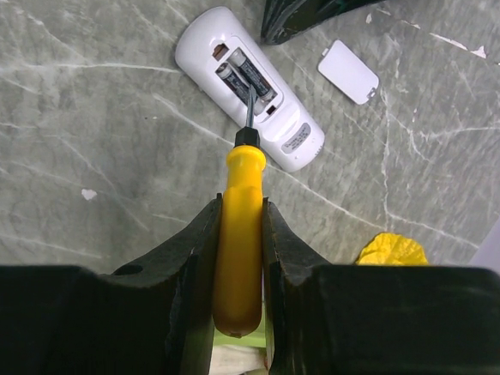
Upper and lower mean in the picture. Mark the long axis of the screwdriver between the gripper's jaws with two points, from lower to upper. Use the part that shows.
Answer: [233, 336] and [251, 85]
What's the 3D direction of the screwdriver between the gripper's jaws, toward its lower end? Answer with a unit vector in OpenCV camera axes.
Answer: [-0.04, 0.73, -0.69]
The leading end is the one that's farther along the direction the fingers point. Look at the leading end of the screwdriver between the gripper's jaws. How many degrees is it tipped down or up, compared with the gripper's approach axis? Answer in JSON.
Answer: {"direction": "down", "degrees": 7}
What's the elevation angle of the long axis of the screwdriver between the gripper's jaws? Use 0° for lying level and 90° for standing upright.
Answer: 60°
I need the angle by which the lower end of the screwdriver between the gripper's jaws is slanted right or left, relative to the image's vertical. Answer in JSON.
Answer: {"direction": "left", "degrees": 4}
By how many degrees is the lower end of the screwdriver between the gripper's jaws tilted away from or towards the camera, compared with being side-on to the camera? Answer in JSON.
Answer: {"direction": "towards", "degrees": 47}
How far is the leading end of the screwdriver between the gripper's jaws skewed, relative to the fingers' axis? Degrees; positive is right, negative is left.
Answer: 1
